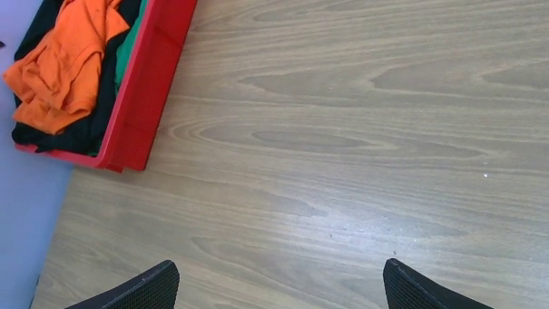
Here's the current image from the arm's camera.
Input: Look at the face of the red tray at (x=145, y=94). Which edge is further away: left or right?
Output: the right edge
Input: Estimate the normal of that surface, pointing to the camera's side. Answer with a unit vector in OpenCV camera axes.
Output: [0.86, 0.16, -0.49]
